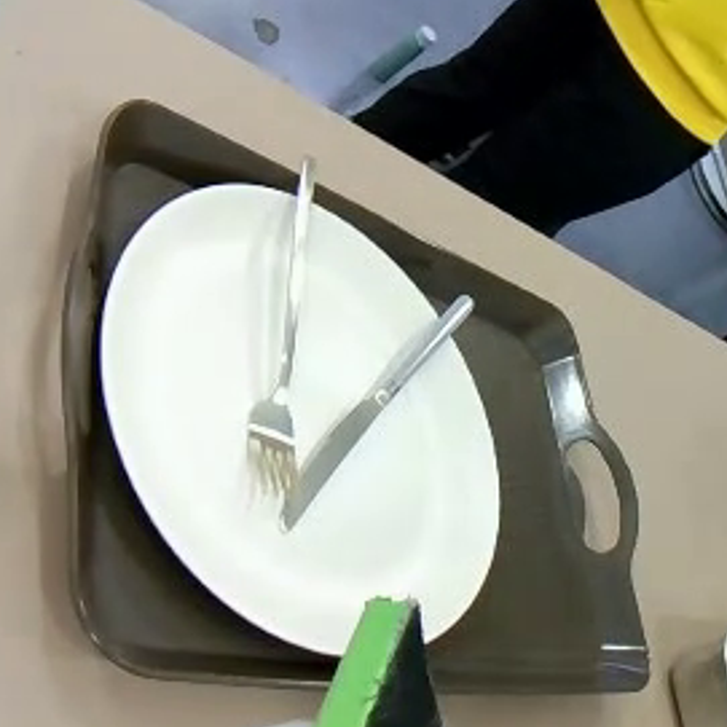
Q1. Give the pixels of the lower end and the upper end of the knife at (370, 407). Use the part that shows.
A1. (275, 520) and (468, 296)

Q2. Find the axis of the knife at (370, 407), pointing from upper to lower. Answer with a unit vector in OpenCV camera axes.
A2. (-0.51, 0.54, -0.67)

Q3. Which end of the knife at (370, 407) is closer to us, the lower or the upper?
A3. the lower end

